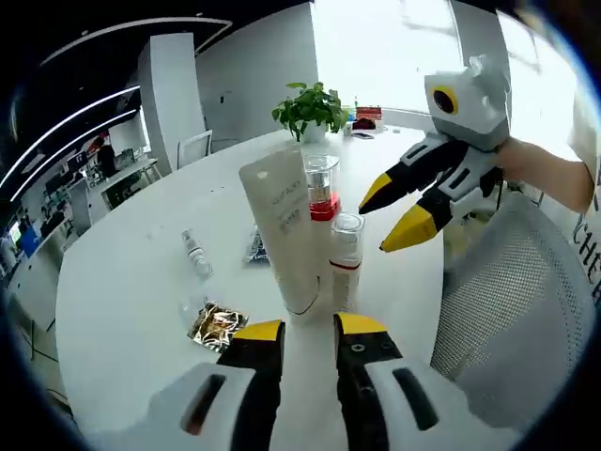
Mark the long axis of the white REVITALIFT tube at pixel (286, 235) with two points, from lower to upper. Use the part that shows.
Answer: (309, 316) and (266, 154)
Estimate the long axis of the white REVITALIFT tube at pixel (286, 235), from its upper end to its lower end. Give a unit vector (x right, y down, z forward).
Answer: [0.17, 0.81, 0.56]
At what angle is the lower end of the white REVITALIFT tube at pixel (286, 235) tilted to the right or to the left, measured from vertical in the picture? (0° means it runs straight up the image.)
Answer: 15° to the right.
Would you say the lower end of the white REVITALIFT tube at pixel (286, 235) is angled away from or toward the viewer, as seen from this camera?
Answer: Away from the viewer.
